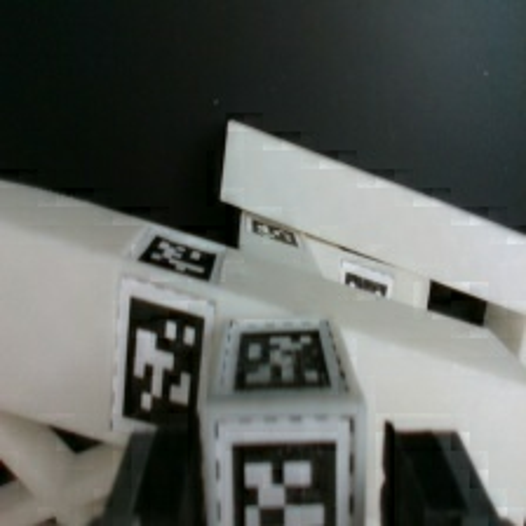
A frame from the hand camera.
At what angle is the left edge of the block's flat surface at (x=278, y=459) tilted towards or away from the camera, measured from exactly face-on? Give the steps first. Normal (right, down, forward): [-0.01, 0.24, -0.97]
Result: 2° towards the camera
